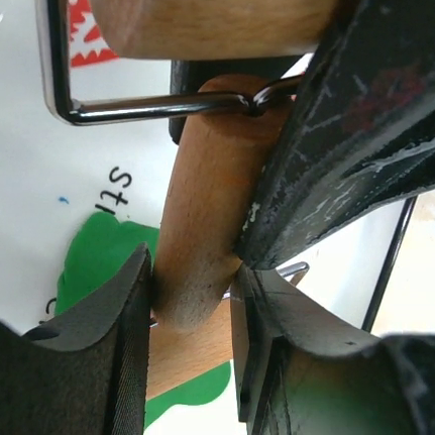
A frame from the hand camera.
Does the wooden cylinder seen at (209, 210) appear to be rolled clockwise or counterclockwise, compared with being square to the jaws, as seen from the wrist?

Clockwise.

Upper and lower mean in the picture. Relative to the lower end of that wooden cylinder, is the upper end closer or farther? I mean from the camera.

Closer.

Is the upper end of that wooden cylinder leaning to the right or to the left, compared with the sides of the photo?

To the right.

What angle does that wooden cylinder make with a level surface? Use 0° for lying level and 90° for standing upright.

49°.

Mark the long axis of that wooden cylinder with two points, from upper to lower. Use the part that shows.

(239, 91) and (178, 331)

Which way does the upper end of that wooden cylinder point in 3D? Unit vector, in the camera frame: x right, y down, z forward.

(0.18, -0.64, -0.75)

